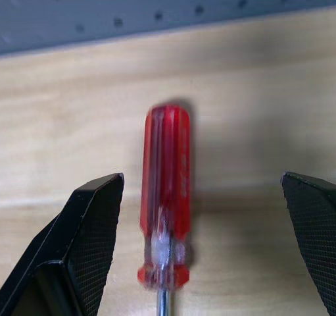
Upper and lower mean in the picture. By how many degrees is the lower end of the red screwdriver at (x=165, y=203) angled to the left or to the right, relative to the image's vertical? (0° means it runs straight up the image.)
to the left by 1 degree

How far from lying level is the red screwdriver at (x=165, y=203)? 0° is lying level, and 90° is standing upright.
1 degree

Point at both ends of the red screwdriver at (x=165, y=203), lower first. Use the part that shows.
(x=163, y=315) and (x=168, y=103)

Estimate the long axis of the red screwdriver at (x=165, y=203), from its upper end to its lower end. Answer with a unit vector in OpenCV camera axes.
[-0.02, 0.96, -0.27]

